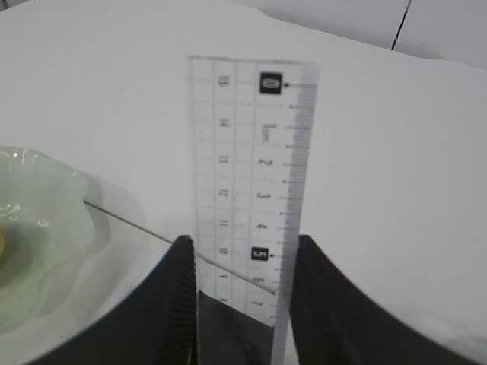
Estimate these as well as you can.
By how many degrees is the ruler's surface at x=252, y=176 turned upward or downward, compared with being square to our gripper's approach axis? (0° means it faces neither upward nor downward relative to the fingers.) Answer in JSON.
{"direction": "down", "degrees": 3}
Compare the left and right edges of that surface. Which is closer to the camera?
Right.
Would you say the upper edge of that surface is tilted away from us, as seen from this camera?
No.
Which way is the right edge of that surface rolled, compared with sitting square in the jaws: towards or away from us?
Towards.
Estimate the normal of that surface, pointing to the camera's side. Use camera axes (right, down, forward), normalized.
x=-0.16, y=0.48, z=-0.86
